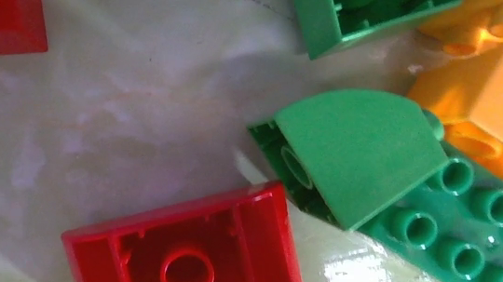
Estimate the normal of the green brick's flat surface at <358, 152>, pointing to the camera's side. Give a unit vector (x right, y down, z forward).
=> [0.19, -0.04, -0.98]
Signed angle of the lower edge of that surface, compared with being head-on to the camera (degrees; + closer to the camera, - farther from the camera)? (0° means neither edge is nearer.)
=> 0
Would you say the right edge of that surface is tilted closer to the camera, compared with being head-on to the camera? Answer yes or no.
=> no
